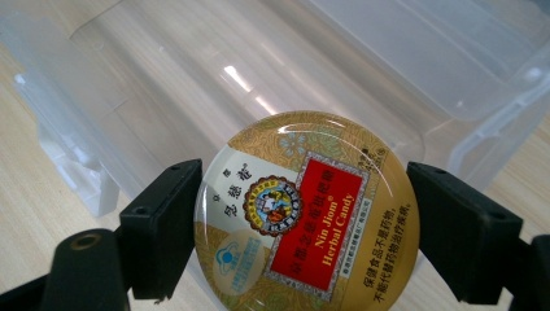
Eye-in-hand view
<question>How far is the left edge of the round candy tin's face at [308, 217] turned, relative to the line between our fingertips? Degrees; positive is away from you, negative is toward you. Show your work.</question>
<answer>Normal (right, down, forward): [0.02, -0.18, -0.98]
Line between the fingertips: [1.00, 0.01, 0.01]
Result: -1</answer>
